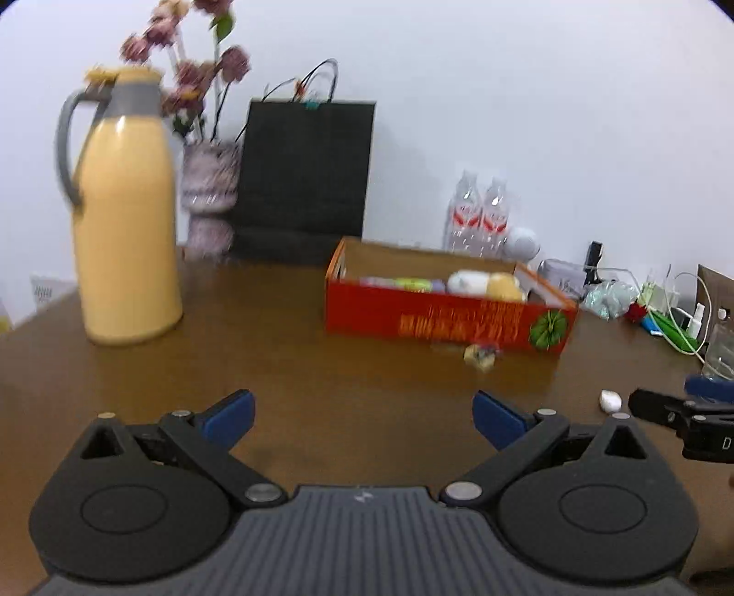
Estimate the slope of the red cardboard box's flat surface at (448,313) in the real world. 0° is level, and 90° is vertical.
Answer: 88°
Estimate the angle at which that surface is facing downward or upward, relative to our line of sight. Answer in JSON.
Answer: {"direction": "down", "degrees": 27}
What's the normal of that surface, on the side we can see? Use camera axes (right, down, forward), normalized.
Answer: [-0.01, 0.40, -0.92]
